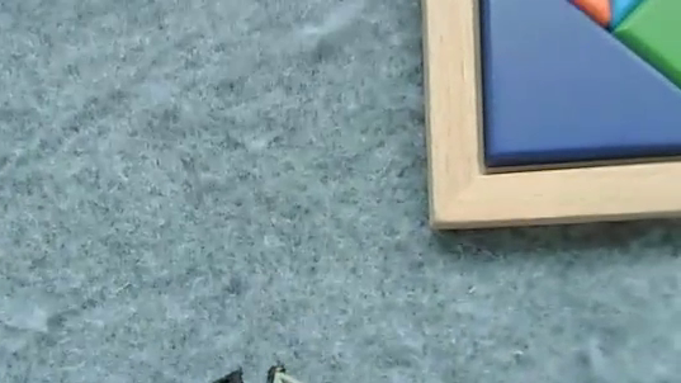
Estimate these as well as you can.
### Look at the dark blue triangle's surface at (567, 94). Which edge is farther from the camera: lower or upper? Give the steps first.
Normal (right, down, forward): x=-0.09, y=-0.21, z=-0.97
Result: the upper edge

